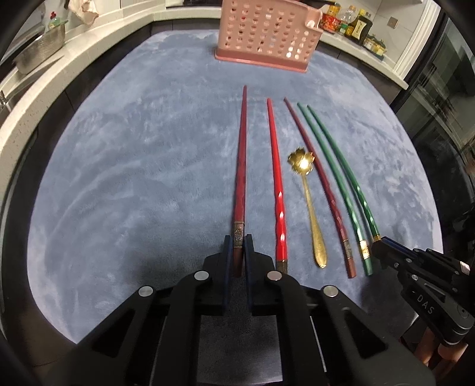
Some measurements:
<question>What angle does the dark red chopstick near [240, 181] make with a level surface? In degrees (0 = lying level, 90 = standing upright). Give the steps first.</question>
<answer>Ends: upper [244, 85]; lower [236, 276]
Axis, lower to upper (right, down, forward): (0.05, -0.89, 0.45)
Up: (0.14, -0.42, -0.90)
Result: 2 deg</answer>
